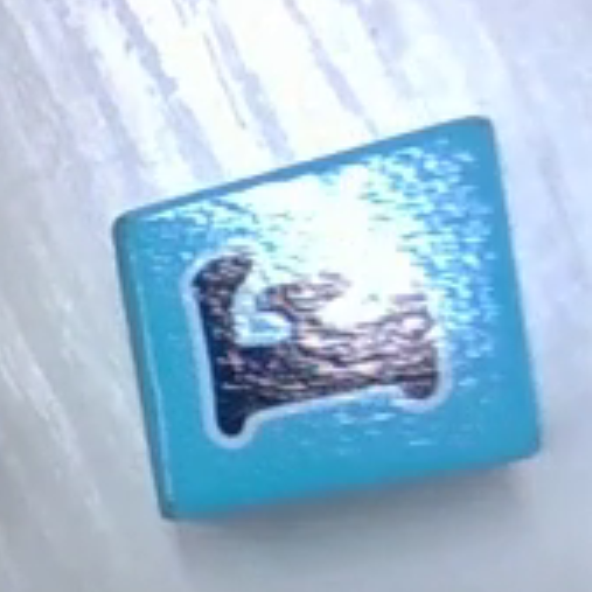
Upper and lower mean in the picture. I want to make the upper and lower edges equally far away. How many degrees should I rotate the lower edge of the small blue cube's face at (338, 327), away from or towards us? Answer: Turn it 6° away from us.
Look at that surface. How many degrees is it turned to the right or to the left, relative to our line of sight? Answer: 1° right.
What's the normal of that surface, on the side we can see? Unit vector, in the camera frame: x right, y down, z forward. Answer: (-0.01, -0.12, -0.99)
